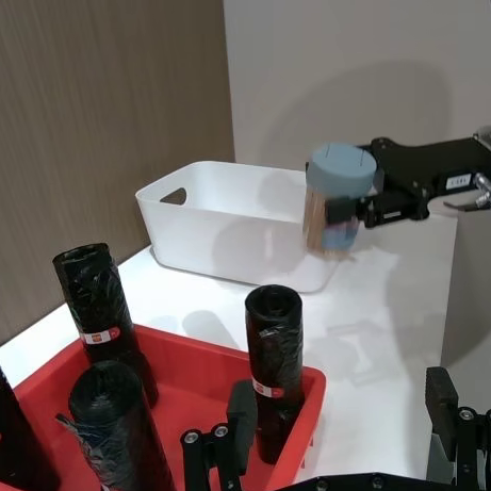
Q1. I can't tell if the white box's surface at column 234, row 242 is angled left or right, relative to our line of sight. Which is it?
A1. left

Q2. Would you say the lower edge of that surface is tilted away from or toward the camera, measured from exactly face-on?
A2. away

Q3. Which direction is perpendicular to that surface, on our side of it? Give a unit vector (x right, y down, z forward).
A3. (-0.43, 0.50, -0.75)

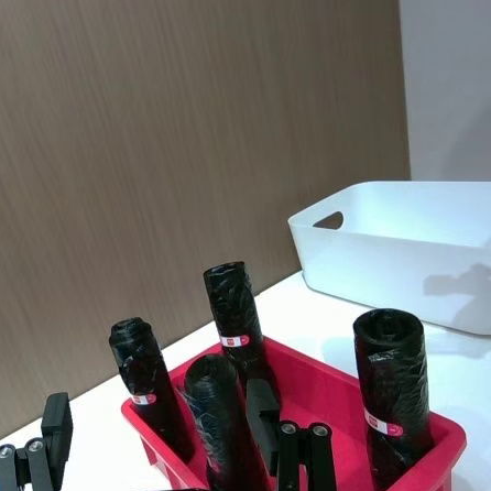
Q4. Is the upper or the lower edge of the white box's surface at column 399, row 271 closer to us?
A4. upper

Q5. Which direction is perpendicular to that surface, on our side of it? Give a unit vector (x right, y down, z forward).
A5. (-0.71, 0.44, -0.55)

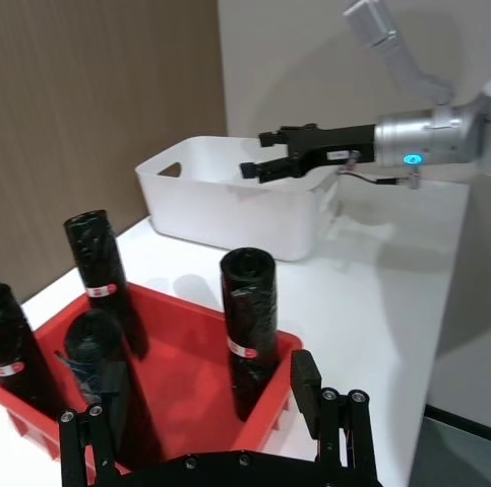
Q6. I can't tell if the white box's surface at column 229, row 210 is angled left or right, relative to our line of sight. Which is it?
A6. left

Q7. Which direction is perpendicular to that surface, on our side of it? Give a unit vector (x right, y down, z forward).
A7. (-0.43, 0.54, -0.73)

